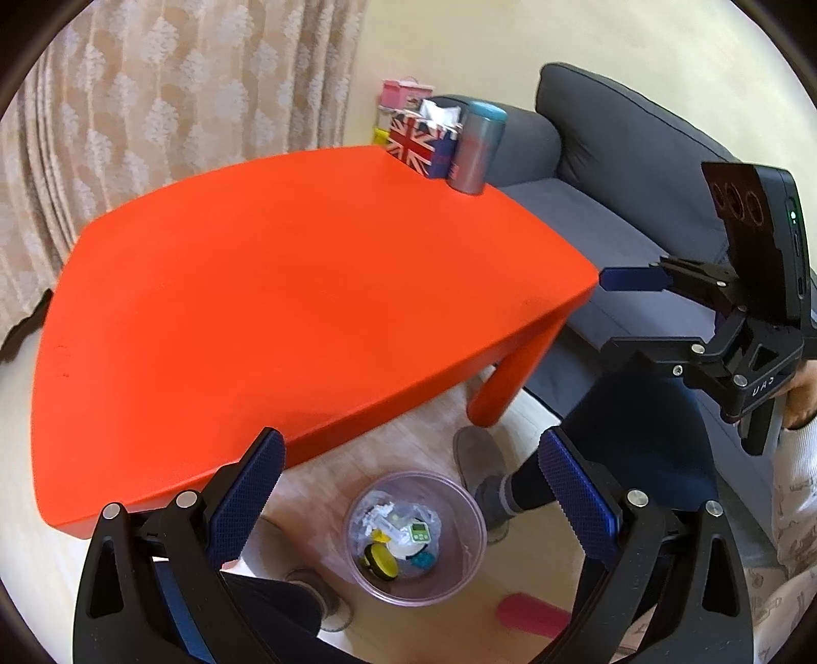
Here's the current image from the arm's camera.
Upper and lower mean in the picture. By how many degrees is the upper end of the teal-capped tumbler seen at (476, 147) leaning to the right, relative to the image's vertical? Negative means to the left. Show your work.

Ends: upper (488, 103); lower (464, 192)
Result: 16

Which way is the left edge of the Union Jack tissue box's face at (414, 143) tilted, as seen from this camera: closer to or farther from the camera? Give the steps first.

Normal (right, down, forward): x=-0.85, y=0.30, z=-0.44
Result: Farther

